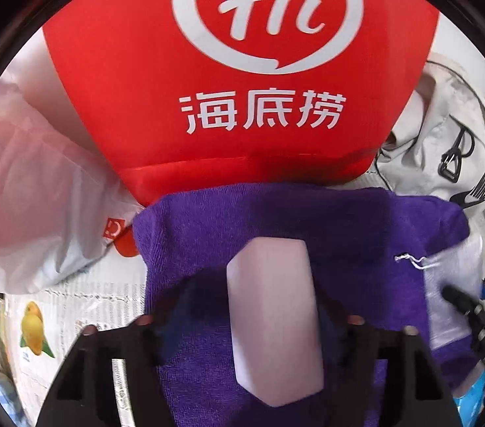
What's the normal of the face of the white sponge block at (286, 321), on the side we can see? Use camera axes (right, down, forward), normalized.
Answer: x=0.18, y=-0.46, z=-0.87
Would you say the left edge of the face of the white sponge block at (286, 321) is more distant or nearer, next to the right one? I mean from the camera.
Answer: Nearer.
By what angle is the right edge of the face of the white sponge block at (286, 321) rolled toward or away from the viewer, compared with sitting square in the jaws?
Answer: 12° away.
